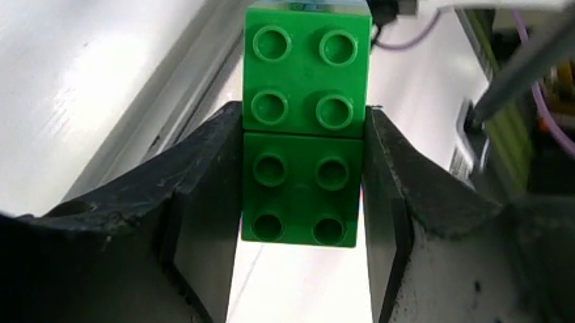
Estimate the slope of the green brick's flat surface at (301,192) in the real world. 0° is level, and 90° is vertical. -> 55 degrees
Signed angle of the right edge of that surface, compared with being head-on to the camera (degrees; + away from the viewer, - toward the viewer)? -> -3
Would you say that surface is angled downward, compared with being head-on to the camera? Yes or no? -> yes
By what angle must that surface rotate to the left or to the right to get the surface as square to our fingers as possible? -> 0 degrees
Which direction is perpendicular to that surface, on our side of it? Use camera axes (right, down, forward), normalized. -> x=-0.07, y=0.38, z=-0.92
